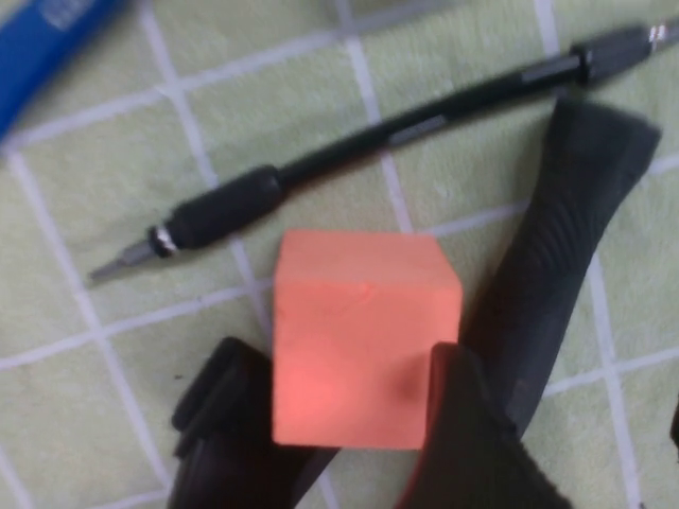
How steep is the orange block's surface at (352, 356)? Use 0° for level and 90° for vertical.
3°

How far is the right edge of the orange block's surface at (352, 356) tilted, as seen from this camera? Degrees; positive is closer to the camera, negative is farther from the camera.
-3

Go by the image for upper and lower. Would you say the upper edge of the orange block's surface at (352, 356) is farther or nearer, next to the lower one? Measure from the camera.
nearer

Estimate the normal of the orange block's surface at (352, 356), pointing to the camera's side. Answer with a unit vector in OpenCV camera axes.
[0.02, 0.26, -0.97]

